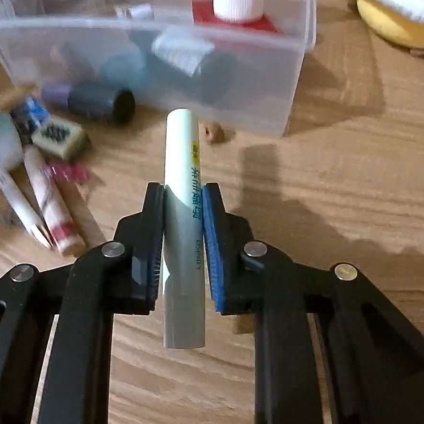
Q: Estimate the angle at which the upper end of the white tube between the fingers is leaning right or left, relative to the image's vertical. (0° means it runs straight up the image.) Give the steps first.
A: Ends: upper (182, 109); lower (185, 348)
Result: left by 1 degree
